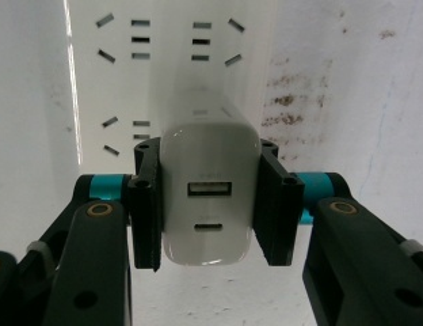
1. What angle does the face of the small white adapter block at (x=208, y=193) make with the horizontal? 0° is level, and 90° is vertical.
4 deg.
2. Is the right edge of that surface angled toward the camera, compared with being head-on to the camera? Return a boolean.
False
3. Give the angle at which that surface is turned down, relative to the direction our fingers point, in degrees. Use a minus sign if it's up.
1
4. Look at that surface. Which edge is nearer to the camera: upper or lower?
Upper.
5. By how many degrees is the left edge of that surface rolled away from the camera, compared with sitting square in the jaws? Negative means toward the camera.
-1
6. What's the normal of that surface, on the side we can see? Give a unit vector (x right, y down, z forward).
(0.14, 0.32, -0.94)
